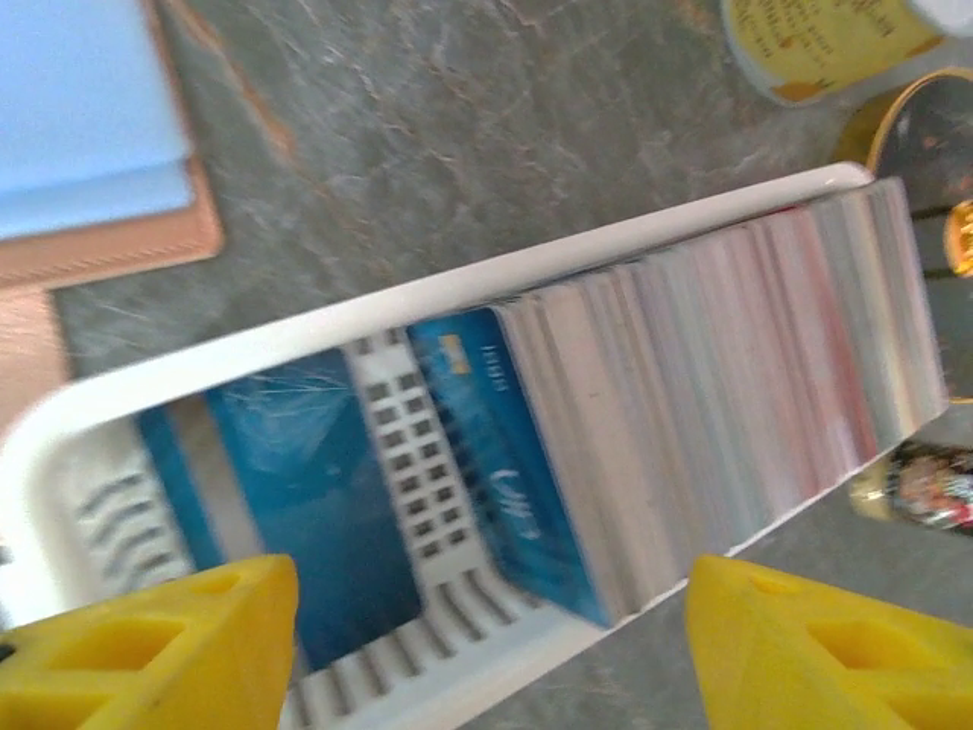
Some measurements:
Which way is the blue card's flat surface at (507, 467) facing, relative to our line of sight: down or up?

down

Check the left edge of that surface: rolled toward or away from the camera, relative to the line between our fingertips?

away

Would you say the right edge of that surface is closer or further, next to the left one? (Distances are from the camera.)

closer

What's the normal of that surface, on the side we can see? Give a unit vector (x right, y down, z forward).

[-0.80, 0.37, -0.48]

